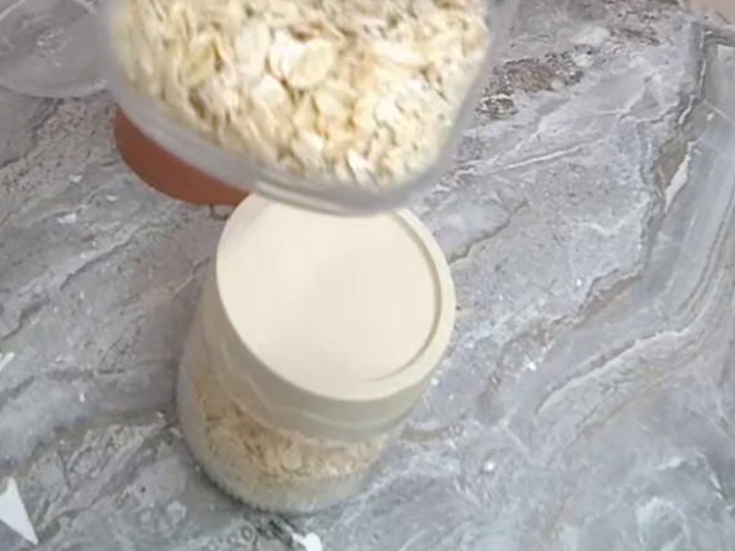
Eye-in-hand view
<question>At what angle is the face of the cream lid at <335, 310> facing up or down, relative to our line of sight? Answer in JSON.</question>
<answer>{"direction": "up", "degrees": 34}</answer>
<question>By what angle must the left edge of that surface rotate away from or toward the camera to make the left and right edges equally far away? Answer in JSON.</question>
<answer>{"turn": "away", "degrees": 21}</answer>
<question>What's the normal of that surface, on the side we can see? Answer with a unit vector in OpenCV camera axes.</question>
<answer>(0.33, -0.56, -0.76)</answer>
